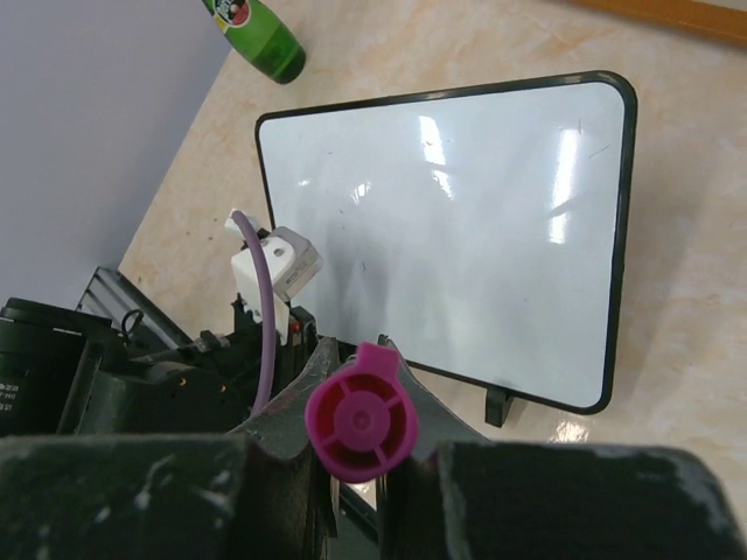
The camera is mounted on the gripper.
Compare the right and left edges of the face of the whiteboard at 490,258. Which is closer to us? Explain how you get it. Normal (right, down, forward): (-0.59, 0.32, -0.74)
Result: right
